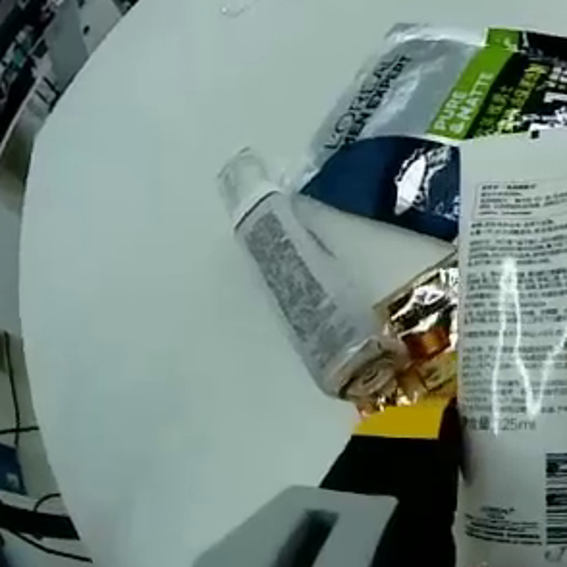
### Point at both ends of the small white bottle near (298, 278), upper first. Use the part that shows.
(235, 154) and (377, 393)

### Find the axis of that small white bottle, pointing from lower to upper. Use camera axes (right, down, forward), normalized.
x=-0.39, y=-0.68, z=0.62

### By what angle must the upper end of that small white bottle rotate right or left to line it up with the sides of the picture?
Turn it right by 31 deg

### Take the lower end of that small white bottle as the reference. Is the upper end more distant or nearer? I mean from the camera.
More distant

